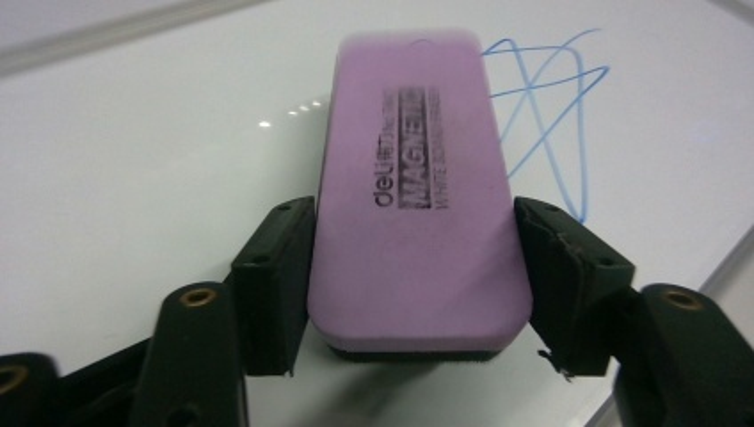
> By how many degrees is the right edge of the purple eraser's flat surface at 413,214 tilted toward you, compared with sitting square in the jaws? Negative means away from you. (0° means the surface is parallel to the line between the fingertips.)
0
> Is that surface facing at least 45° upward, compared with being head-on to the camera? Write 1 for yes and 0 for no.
0
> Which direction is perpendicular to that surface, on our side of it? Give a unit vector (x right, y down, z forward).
x=-0.01, y=-0.47, z=-0.88
